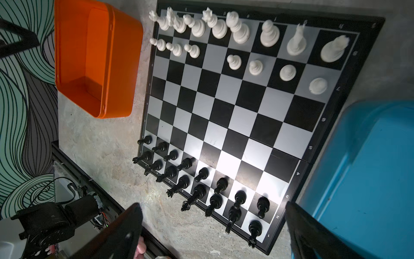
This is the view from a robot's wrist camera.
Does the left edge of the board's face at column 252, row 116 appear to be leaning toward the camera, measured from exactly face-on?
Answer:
No.
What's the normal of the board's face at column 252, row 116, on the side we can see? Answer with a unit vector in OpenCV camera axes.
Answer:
x=-0.47, y=0.16, z=-0.87
